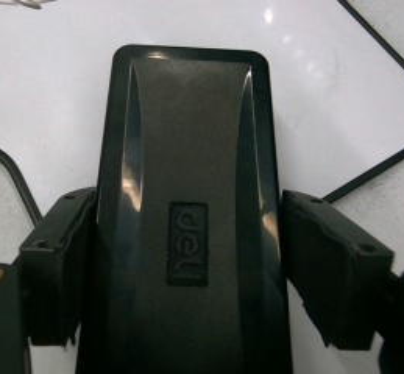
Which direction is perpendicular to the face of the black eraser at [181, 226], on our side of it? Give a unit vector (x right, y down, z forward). (0.11, -0.31, -0.94)
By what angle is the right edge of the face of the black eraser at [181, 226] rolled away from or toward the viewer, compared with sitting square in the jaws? toward by 2 degrees
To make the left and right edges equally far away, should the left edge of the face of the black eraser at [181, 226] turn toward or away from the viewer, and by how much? turn it away from the viewer by 3 degrees
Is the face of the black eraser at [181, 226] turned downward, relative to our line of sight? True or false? false
